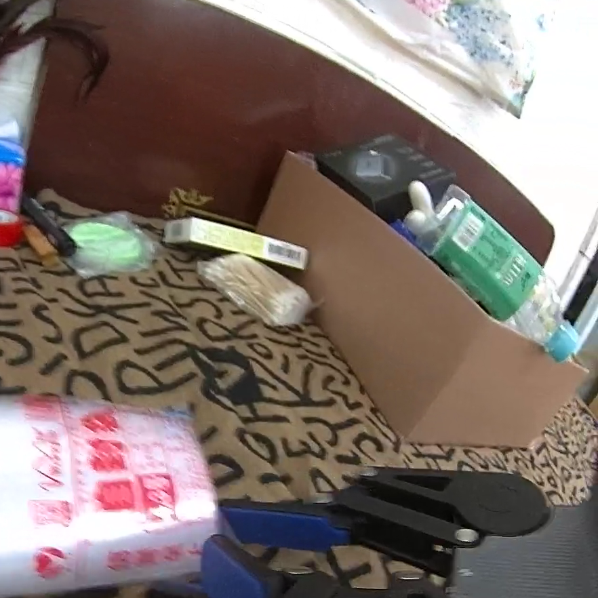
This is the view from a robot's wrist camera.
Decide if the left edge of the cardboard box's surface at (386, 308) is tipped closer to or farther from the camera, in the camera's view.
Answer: farther from the camera
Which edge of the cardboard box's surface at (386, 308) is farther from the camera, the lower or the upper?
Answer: the upper edge
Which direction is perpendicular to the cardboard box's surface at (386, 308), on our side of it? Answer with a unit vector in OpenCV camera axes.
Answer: x=-0.78, y=-0.11, z=-0.62
